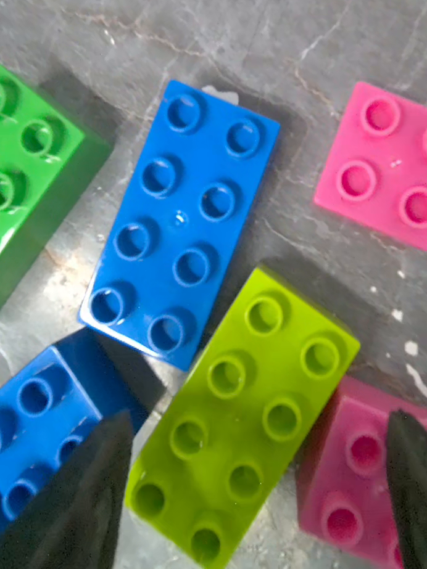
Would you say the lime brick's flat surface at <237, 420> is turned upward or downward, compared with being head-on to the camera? Down
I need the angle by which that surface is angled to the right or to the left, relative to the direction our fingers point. Left by 2 degrees
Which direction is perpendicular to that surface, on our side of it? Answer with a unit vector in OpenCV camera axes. [-0.14, 0.11, -0.98]
